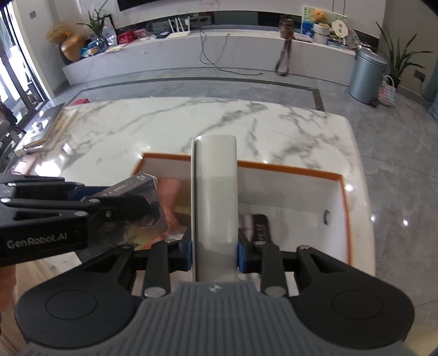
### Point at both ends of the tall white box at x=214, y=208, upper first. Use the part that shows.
x=213, y=134 and x=216, y=281

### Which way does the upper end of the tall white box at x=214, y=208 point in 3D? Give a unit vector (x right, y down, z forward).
x=-0.02, y=-0.99, z=0.16

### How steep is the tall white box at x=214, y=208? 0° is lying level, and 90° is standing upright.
27°

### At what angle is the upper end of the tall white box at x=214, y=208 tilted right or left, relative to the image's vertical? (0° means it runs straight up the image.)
1° left

